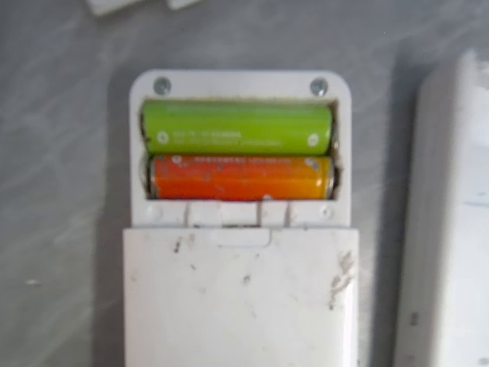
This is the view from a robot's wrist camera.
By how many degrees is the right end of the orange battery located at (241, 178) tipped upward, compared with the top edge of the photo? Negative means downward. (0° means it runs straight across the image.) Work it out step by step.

Ends: right (334, 179); left (149, 178)
Result: 0

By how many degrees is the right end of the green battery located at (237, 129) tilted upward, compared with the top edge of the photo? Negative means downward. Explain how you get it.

Ends: right (332, 129); left (142, 129)
Result: 0

